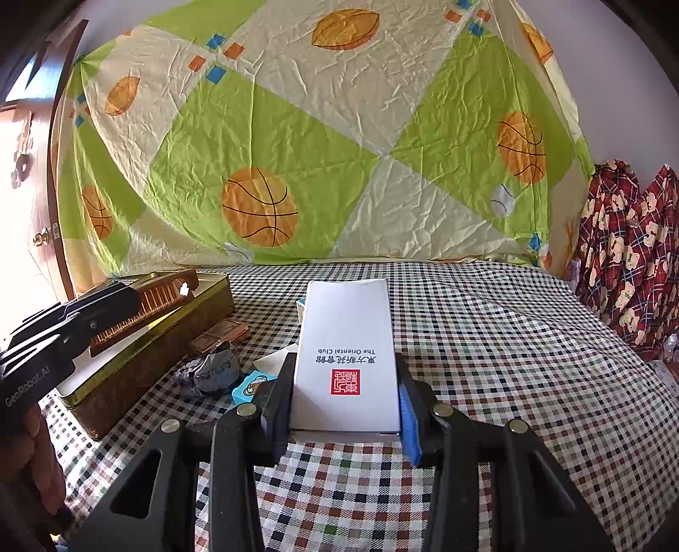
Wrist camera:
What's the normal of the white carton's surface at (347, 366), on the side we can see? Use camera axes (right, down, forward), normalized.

x=-0.04, y=-0.70, z=-0.71

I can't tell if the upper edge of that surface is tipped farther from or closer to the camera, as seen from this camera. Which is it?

farther

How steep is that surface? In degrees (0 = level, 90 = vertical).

25 degrees

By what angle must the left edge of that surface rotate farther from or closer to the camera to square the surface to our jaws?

turn it closer to the camera by 2 degrees

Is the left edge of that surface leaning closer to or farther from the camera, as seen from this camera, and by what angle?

farther by 1 degree

